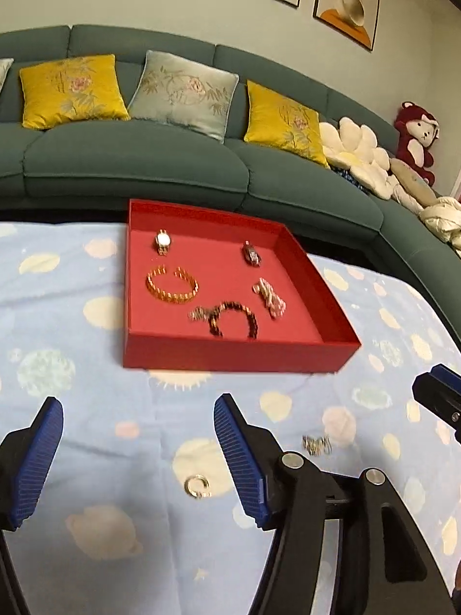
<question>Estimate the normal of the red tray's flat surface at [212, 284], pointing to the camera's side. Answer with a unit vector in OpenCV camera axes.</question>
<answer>[0.33, -0.70, -0.63]</answer>
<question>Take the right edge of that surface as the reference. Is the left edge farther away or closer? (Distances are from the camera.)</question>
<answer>closer</answer>
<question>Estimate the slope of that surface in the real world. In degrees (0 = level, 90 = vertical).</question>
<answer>0 deg</answer>
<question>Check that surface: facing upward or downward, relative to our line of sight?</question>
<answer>upward</answer>
